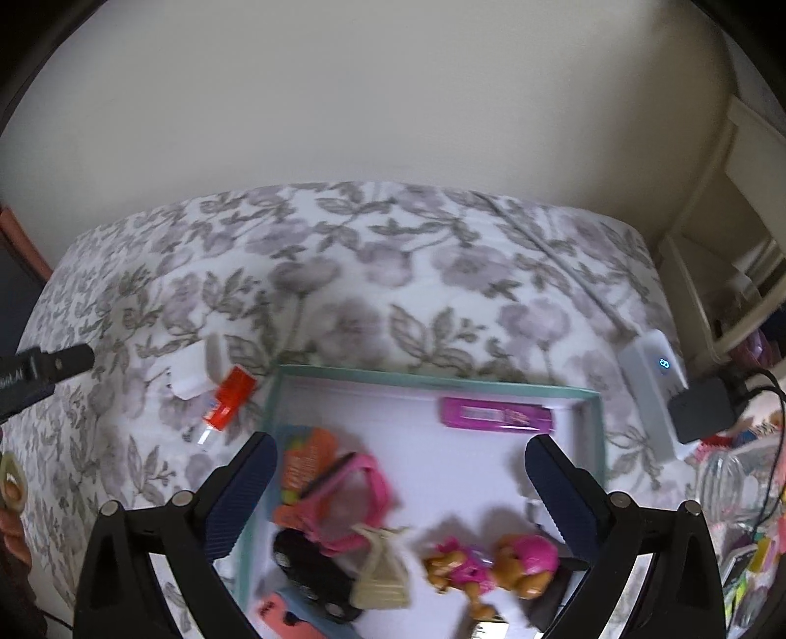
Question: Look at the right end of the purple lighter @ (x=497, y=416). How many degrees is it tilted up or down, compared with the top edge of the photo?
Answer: down by 5 deg

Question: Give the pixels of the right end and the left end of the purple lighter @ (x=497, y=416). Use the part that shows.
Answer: (x=554, y=420) and (x=439, y=411)

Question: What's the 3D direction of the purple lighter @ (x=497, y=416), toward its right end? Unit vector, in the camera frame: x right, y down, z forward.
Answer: x=0.99, y=0.10, z=-0.11

